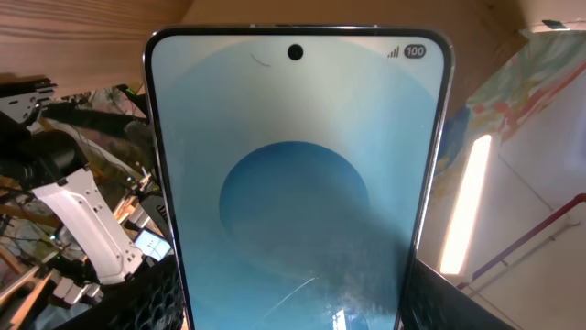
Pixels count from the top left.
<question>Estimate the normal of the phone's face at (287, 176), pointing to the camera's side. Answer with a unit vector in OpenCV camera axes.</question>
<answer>x=-0.01, y=0.34, z=-0.94</answer>
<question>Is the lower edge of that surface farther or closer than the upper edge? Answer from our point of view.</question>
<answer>Farther</answer>
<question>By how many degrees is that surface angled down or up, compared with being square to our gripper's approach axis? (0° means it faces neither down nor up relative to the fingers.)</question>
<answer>Up by 6°</answer>
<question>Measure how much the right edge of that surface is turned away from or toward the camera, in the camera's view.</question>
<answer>Toward by 2°</answer>
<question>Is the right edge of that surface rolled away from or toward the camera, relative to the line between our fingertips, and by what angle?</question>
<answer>0°</answer>
